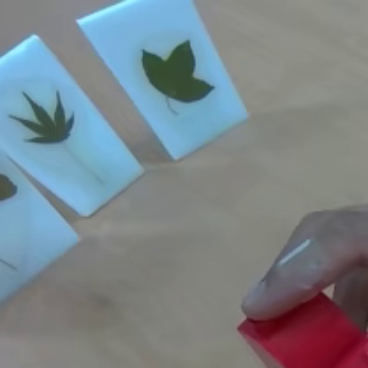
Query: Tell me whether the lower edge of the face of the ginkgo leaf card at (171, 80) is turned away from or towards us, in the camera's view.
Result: Away from us.
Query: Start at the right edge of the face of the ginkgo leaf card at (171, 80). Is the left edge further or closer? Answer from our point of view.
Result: Closer.
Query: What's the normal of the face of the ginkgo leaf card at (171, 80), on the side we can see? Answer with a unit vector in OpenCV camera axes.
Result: x=0.30, y=0.33, z=-0.89
